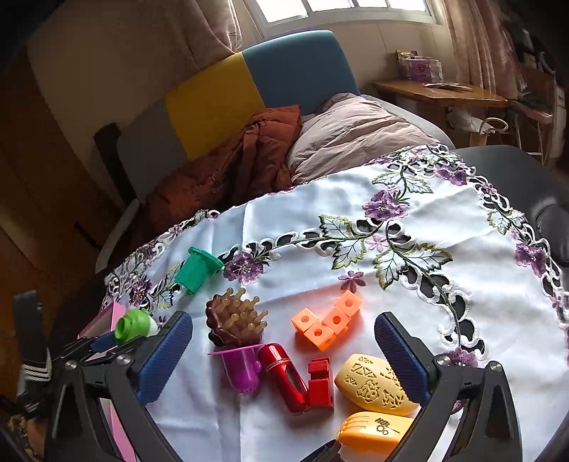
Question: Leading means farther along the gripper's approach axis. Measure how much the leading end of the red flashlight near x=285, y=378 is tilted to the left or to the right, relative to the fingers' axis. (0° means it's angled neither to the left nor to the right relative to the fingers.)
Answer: 28 degrees to the left.

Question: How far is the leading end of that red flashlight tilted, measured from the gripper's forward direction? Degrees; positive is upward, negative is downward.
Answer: 26

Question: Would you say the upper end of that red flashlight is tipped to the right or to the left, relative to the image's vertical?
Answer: To the left.

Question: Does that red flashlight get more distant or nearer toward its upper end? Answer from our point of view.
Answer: More distant.

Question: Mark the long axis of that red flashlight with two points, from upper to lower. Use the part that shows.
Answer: x=267, y=344 and x=304, y=412

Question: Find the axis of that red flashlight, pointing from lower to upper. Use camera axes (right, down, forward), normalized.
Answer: x=-0.44, y=-0.53, z=0.72

